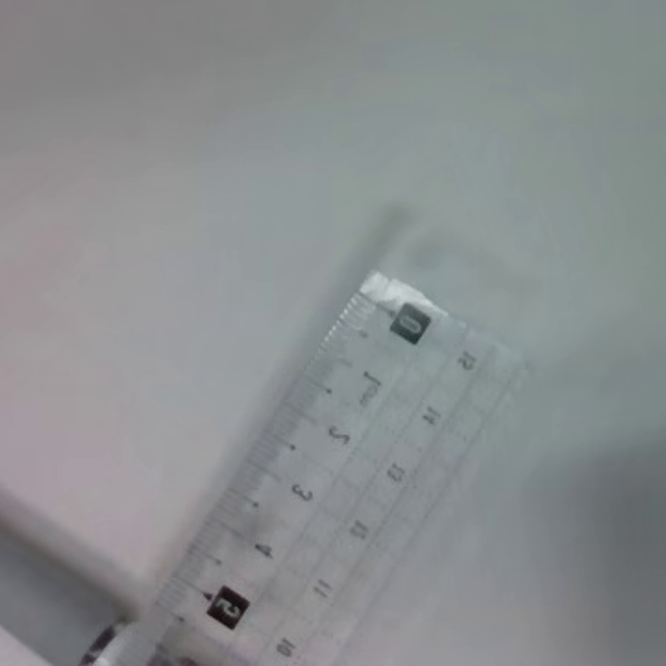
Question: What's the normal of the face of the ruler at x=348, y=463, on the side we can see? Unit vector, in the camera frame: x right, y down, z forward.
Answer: (-0.15, -0.16, -0.98)

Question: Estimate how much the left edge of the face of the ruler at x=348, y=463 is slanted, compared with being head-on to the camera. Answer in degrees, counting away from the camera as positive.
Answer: 8

